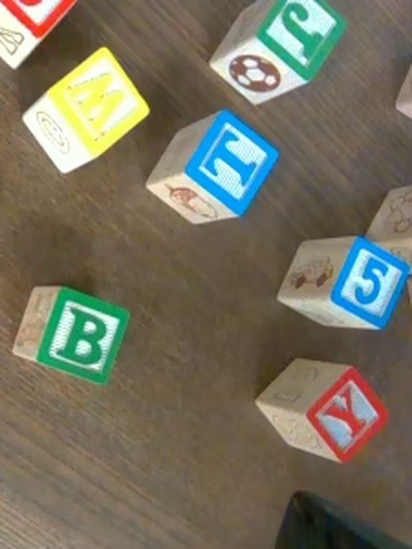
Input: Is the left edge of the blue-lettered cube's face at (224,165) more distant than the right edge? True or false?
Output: False
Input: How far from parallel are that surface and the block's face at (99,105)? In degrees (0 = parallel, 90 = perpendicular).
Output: 3 deg
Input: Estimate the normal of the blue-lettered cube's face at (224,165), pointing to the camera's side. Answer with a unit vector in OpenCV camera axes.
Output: (0.55, -0.01, -0.83)
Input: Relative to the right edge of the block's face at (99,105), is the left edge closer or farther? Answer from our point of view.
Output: Closer
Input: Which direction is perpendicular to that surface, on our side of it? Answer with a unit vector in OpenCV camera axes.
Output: (0.52, 0.02, -0.85)
